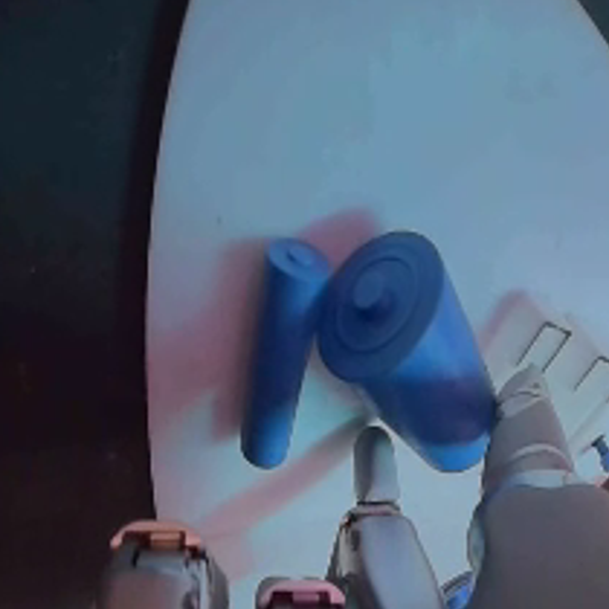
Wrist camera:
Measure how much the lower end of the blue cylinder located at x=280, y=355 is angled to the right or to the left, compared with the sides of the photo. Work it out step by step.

Ends: lower x=259, y=466; upper x=307, y=244
Result: 12 degrees to the left

